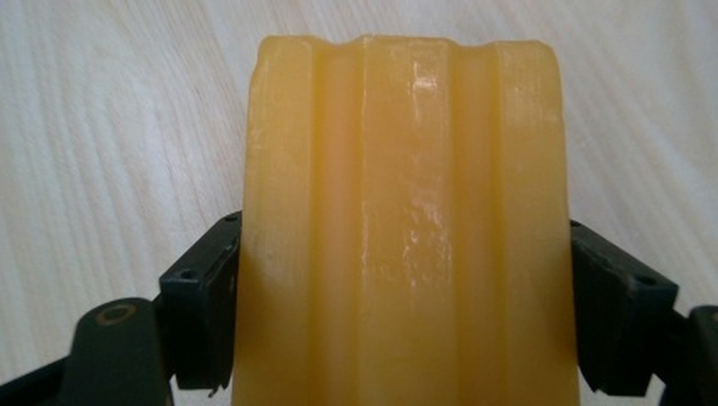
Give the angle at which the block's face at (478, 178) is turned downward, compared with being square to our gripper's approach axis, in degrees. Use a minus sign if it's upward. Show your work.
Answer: Normal (right, down, forward): [0.01, -0.14, -0.99]
Fingers: [-0.01, -0.31, 0.95]
Result: -26
